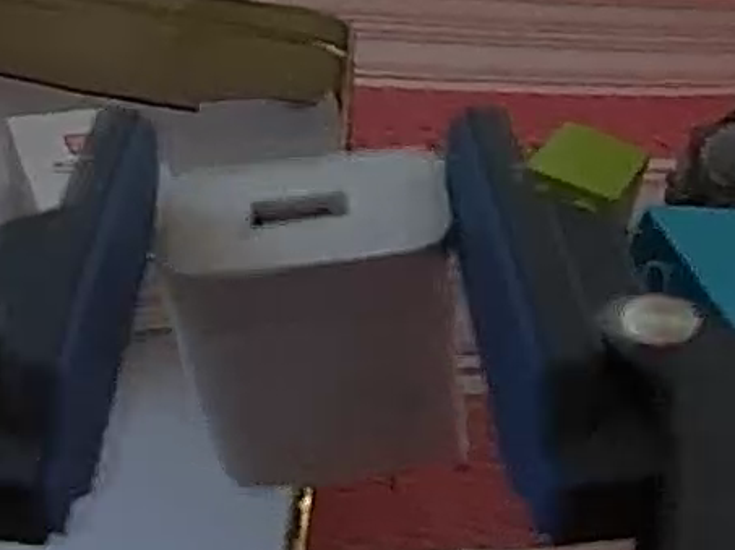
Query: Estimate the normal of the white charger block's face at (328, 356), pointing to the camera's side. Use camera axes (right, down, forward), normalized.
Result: (0.09, 0.58, -0.81)
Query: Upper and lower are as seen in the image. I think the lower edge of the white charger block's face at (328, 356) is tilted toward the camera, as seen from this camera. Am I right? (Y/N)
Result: N
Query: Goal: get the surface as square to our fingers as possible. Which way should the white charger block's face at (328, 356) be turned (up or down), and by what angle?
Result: Turn it 2 deg down.
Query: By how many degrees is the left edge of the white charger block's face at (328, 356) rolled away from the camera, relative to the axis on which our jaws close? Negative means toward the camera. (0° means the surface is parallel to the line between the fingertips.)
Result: -1
